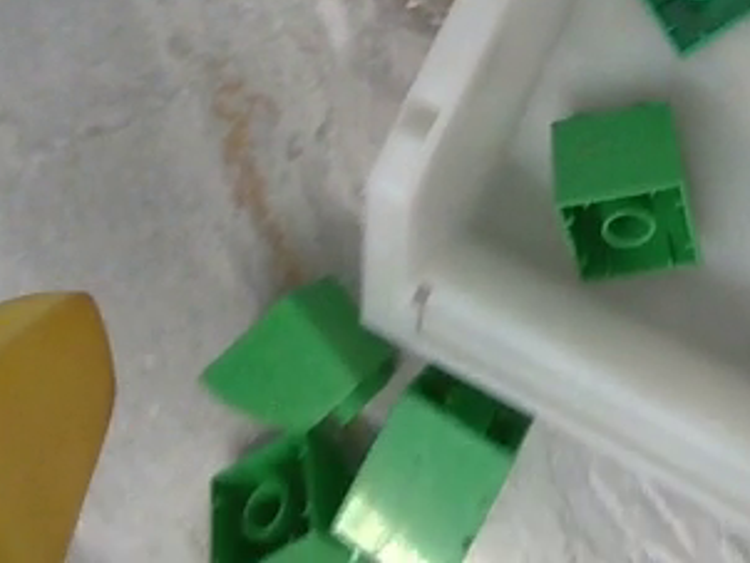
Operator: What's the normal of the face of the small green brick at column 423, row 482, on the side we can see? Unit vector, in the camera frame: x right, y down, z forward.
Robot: (-0.31, 0.16, -0.94)
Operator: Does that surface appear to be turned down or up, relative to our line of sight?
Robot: down
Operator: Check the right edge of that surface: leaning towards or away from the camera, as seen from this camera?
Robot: towards the camera
